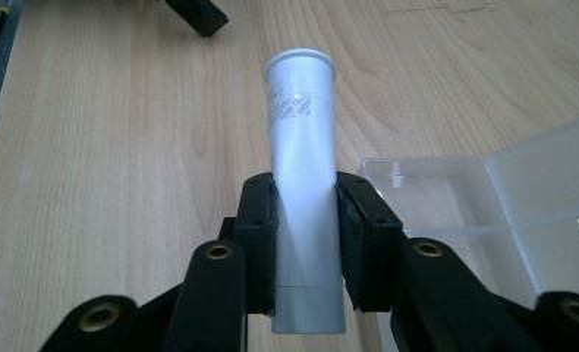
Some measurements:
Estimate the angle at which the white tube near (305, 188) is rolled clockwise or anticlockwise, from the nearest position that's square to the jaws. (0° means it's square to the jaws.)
2 degrees anticlockwise
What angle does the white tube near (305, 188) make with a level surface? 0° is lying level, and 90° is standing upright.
13 degrees
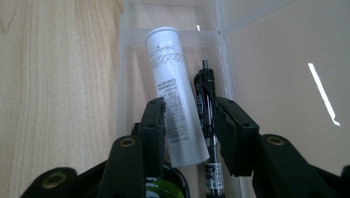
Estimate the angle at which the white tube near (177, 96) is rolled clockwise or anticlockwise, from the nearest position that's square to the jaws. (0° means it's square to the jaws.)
15 degrees anticlockwise
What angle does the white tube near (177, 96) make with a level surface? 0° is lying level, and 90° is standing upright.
4 degrees
